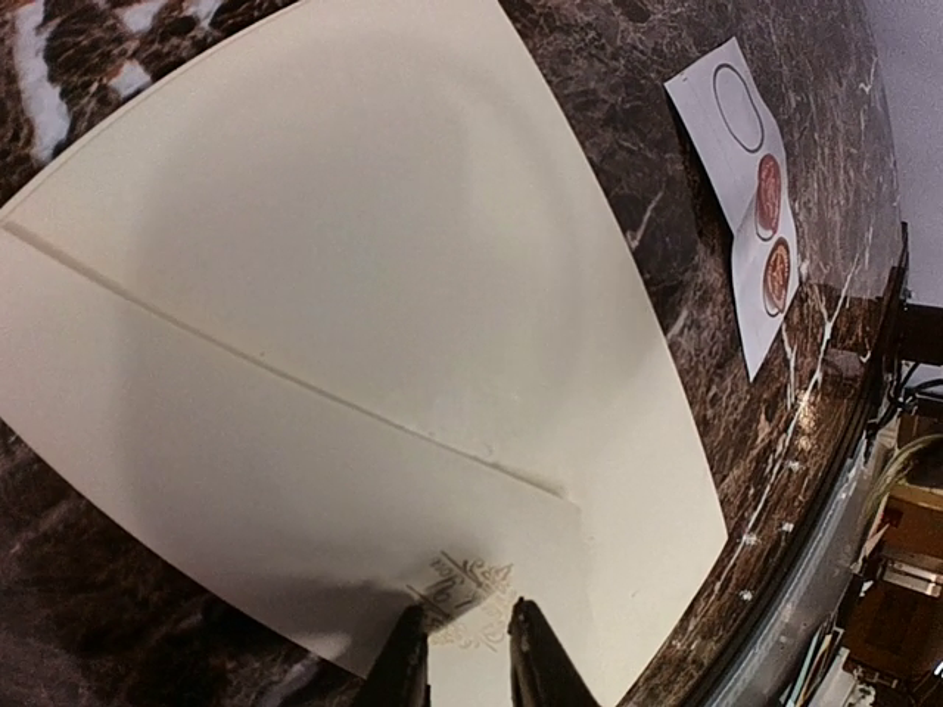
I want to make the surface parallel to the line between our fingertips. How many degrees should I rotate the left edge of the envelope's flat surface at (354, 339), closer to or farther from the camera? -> Turn it farther from the camera by 35°.
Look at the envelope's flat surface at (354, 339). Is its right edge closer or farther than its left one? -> Farther.
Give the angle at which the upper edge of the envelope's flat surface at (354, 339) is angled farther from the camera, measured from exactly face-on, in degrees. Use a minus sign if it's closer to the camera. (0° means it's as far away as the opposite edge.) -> -7
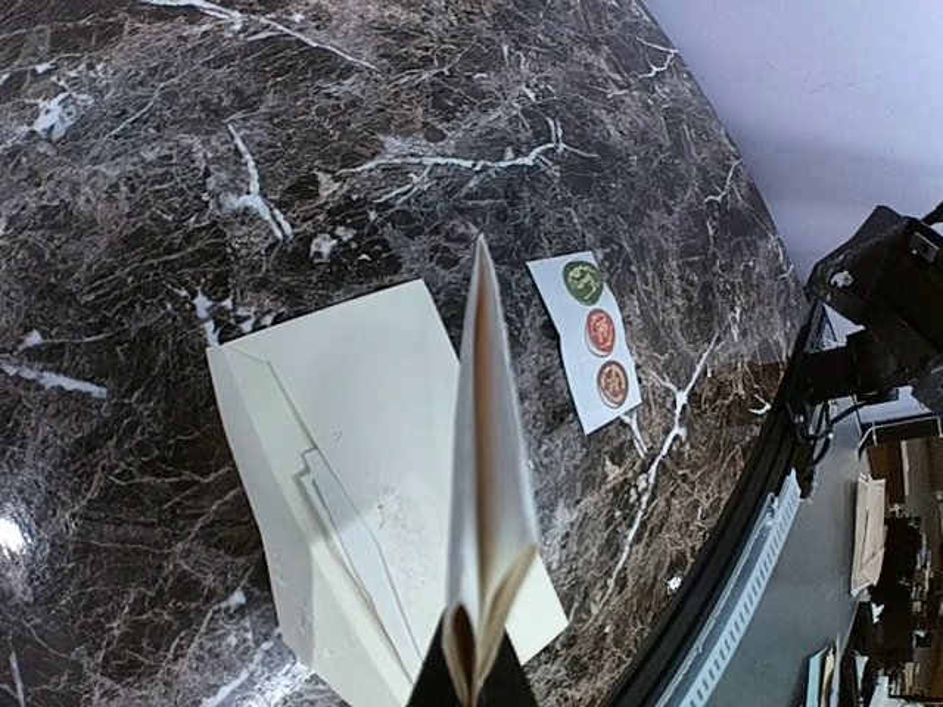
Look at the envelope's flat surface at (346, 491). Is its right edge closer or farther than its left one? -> Farther.
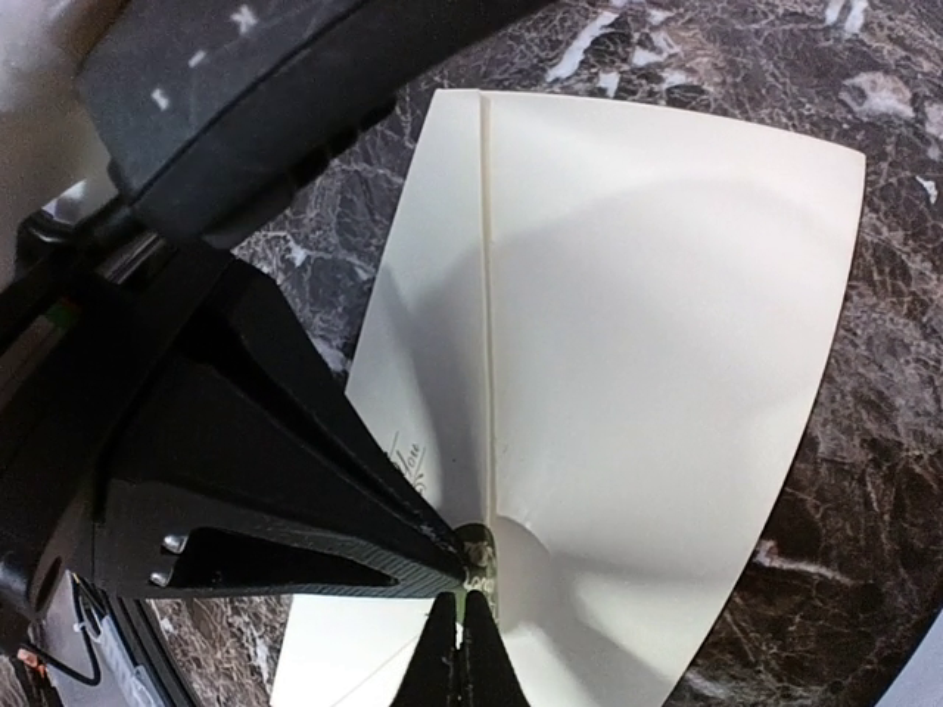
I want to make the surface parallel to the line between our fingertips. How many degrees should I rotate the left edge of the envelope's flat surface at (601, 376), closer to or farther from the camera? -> Turn it closer to the camera by 32°.
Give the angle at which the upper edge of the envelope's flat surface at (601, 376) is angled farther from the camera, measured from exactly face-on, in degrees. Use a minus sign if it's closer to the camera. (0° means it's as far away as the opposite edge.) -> 2
